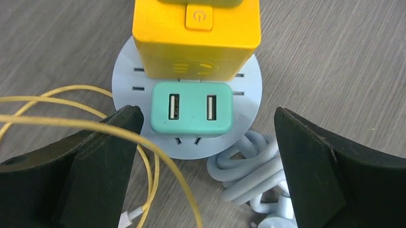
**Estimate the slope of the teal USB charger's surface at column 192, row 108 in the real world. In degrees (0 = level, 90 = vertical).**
8 degrees

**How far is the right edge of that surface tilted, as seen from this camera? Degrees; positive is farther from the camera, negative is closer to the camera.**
0

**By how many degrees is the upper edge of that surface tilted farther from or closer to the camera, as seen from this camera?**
7 degrees farther

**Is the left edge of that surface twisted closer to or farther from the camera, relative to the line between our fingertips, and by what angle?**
4 degrees closer

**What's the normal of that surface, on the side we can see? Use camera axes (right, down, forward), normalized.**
[0.04, -0.10, -0.99]

